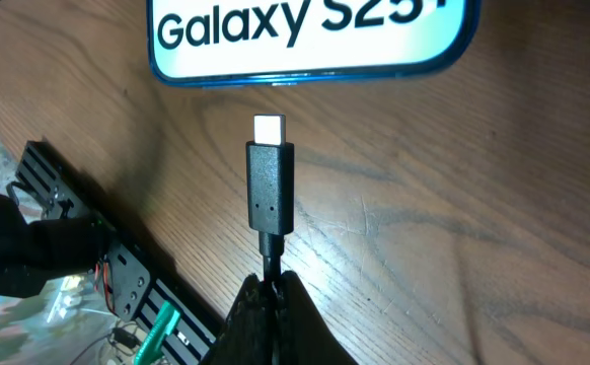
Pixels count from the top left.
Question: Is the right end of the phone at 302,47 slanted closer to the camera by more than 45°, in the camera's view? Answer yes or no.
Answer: no

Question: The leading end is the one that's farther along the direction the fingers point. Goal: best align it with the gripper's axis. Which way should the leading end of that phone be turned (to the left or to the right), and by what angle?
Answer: turn it right by 65°

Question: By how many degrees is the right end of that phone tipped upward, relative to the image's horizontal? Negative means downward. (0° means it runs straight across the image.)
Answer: 3

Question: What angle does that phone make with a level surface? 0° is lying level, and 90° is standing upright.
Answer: 3°

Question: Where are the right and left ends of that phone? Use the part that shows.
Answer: 474,38 and 148,56

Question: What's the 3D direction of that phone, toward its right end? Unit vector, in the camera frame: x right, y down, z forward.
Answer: (0.94, 0.12, -0.32)

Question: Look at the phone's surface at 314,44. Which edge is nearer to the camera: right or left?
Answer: right

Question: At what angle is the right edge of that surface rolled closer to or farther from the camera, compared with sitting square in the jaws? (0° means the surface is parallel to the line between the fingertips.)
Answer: closer by 25°

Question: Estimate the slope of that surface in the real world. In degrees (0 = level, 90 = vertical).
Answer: 12°

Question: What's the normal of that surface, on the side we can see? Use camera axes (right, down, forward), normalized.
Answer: (-0.34, 0.16, -0.93)

